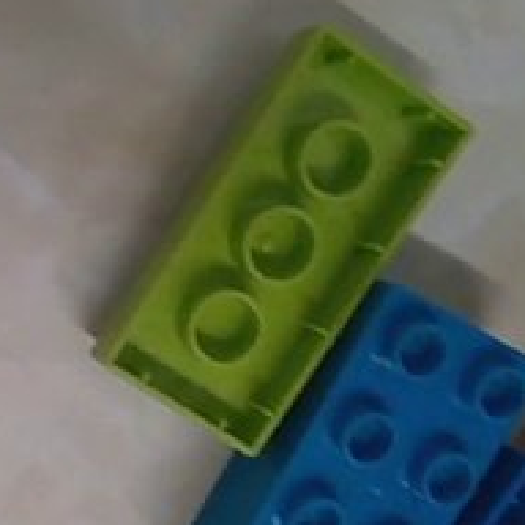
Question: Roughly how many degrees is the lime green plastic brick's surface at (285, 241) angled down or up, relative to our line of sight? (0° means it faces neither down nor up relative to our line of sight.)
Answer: 6 degrees down

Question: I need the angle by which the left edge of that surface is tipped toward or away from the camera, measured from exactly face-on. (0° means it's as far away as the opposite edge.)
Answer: 24 degrees toward the camera

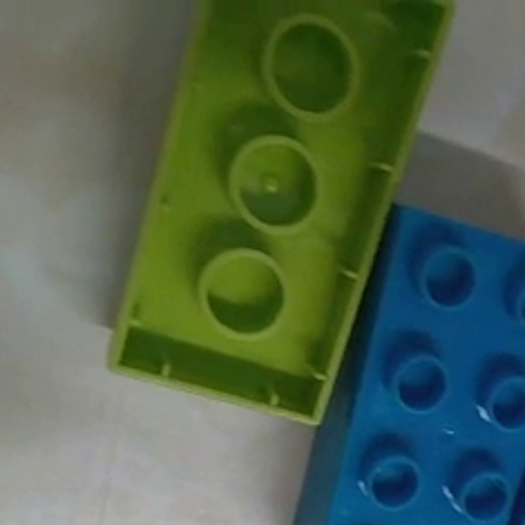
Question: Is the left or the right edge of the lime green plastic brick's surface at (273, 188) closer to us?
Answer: The left edge

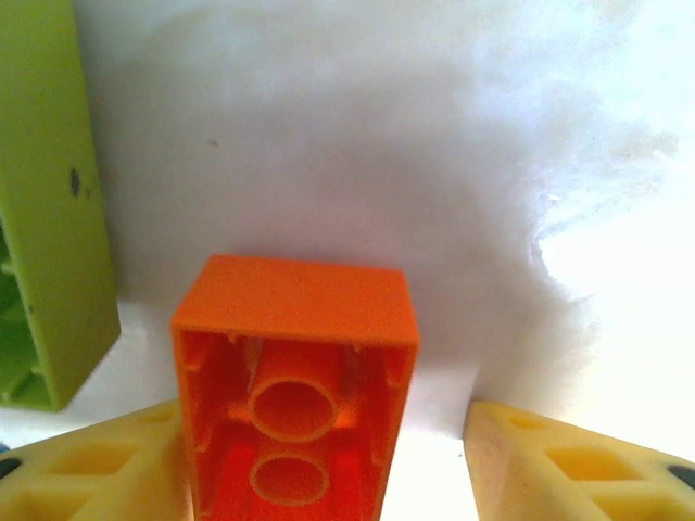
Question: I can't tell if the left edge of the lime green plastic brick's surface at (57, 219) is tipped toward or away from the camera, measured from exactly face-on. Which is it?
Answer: Toward the camera

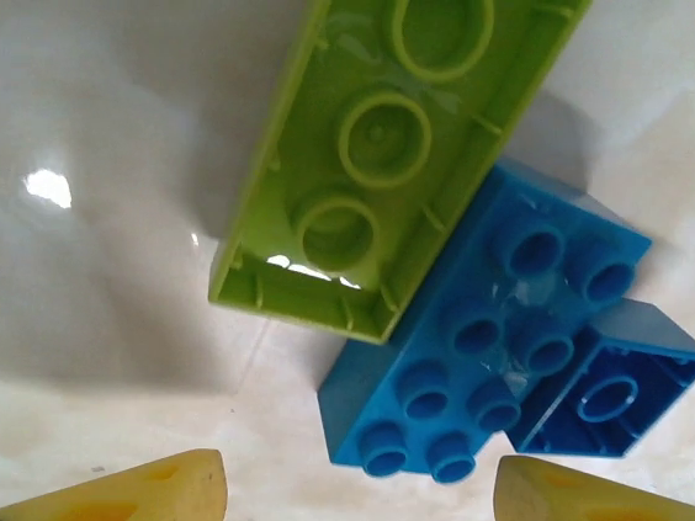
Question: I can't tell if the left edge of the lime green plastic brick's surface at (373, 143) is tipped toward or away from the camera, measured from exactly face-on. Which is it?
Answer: Toward the camera

